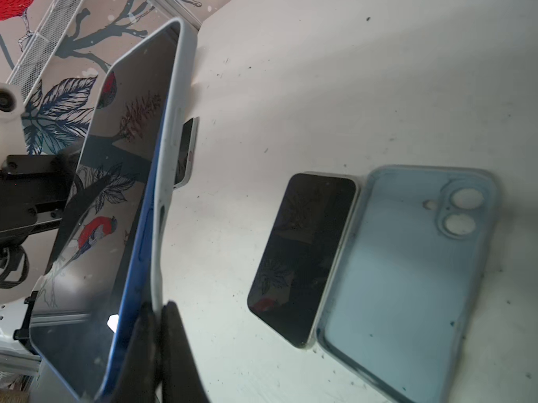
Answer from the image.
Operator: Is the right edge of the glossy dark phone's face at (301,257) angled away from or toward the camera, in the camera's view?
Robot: Toward.
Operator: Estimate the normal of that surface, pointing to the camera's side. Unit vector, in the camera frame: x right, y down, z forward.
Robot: x=-0.59, y=-0.35, z=-0.73
